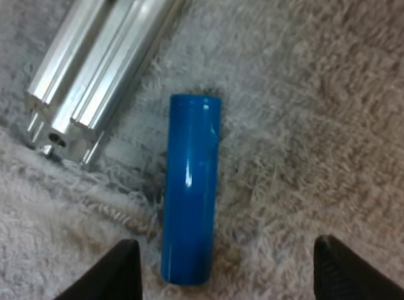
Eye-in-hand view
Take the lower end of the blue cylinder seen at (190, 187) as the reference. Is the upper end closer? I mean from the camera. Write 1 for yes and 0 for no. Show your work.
Ends: upper (196, 95); lower (184, 285)
Axis, lower to upper (right, down, forward): [0.06, -0.99, -0.08]
Result: 1
